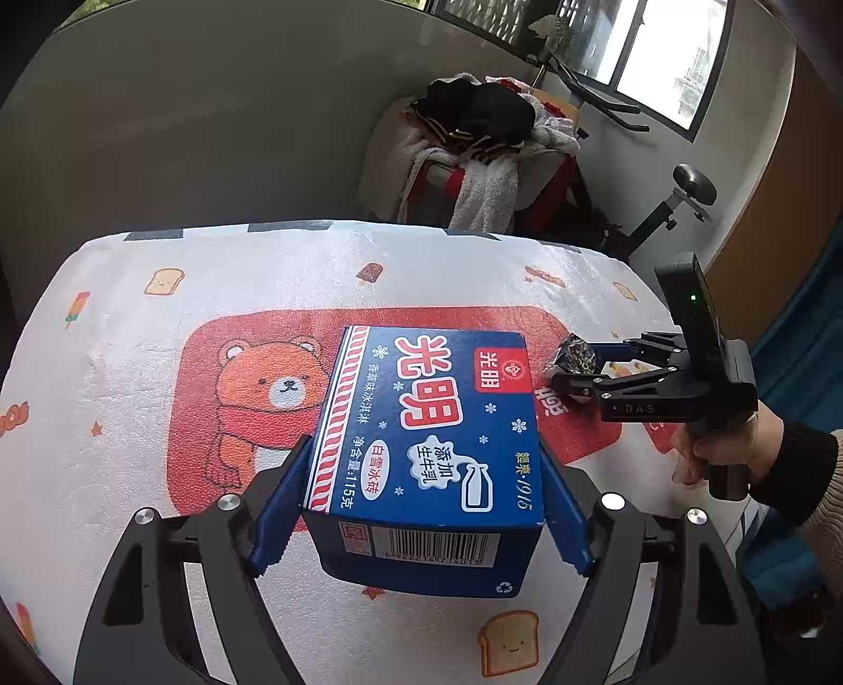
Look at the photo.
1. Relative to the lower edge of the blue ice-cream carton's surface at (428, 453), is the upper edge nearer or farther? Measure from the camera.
farther
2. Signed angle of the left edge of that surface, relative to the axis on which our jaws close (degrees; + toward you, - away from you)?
-2
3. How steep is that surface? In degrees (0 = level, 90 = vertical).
14 degrees
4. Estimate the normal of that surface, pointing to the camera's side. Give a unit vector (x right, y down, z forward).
[-0.01, -0.73, -0.68]
